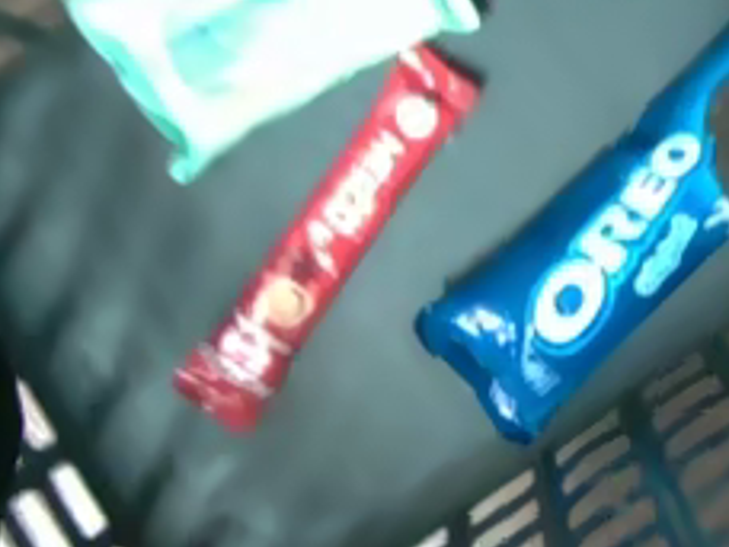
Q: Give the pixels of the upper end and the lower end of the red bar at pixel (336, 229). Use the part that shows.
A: (450, 58) and (211, 416)
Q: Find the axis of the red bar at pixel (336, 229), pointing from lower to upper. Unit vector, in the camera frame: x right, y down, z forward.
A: (0.54, -0.81, -0.23)
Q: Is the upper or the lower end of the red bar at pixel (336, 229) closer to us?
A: Upper.
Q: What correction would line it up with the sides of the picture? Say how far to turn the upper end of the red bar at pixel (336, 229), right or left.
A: Turn it 34° left.
